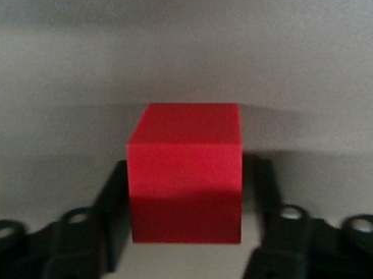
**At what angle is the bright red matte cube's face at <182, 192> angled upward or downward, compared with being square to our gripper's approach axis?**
3° down.

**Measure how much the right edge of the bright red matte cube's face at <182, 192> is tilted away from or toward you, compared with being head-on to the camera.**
6° toward.

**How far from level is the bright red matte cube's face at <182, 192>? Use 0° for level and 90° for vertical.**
3°.

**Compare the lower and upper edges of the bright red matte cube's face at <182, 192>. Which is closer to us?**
Upper.

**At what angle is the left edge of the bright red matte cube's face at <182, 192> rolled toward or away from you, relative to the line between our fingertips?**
1° away.

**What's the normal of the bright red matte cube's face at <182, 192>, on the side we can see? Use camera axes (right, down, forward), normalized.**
(-0.09, 0.41, -0.91)

